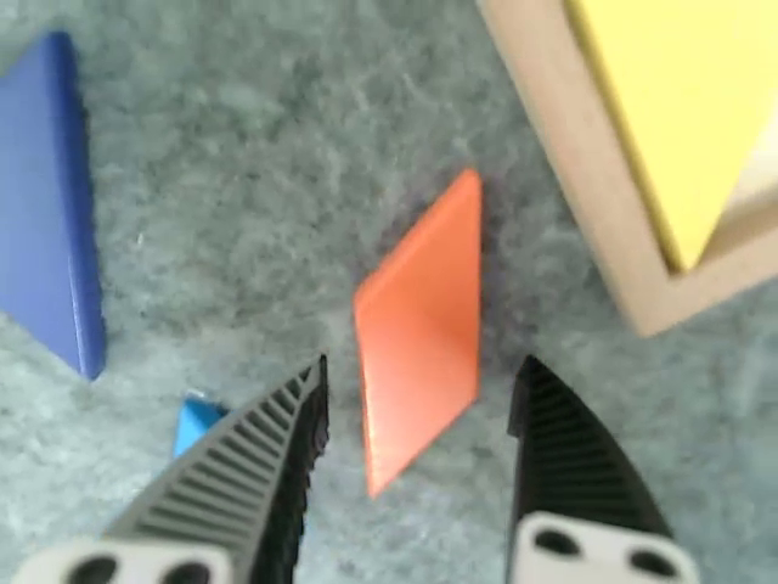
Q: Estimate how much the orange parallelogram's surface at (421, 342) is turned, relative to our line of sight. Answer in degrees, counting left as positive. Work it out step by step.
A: Normal (right, down, forward): (0.06, 0.40, -0.92)
Result: -7
